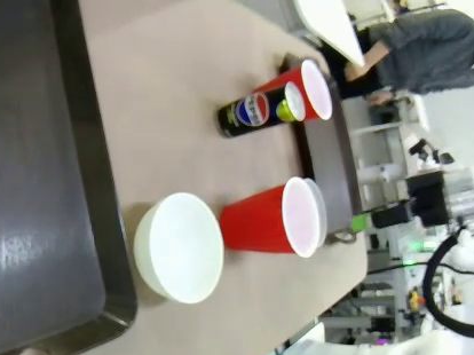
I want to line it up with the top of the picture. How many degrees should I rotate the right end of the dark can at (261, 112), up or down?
Turn it 17 degrees down
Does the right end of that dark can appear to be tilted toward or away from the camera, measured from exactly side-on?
Toward the camera
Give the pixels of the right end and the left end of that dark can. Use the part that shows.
(303, 99) and (218, 125)
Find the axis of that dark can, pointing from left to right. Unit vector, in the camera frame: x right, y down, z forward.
x=0.83, y=-0.19, z=-0.52
